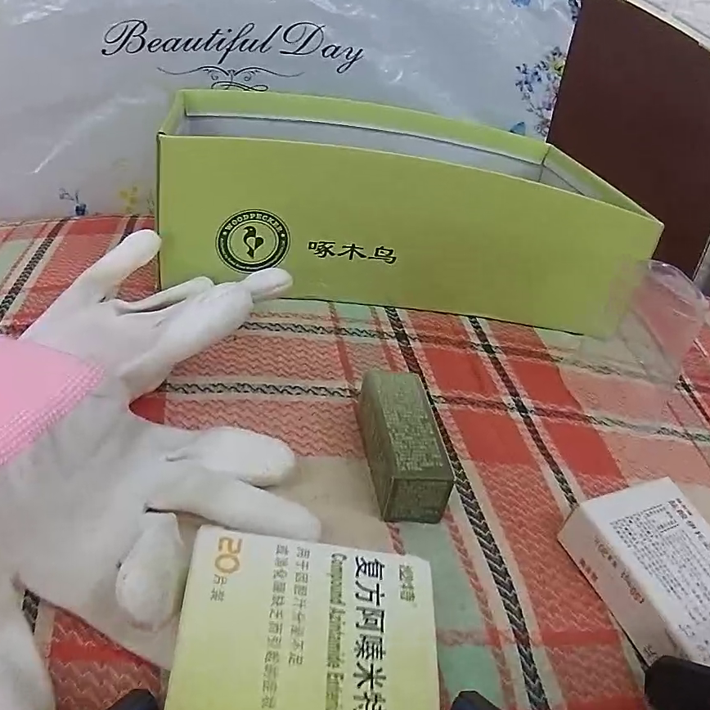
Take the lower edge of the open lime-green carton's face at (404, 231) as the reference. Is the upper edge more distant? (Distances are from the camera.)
Nope
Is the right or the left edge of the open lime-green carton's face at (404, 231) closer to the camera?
Left
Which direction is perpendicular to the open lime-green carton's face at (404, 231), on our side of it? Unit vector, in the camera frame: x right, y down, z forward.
(0.17, 0.58, -0.79)
